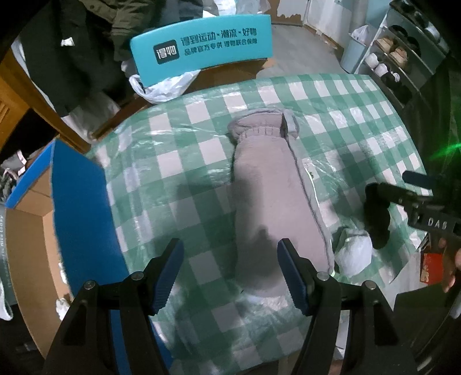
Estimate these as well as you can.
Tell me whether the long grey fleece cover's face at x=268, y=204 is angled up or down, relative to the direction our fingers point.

Up.

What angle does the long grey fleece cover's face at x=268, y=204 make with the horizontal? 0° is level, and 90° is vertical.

7°.

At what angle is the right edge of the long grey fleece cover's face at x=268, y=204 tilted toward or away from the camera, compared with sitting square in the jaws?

3° away.

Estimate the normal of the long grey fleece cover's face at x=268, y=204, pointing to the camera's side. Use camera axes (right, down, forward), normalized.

(0.07, -0.19, -0.98)

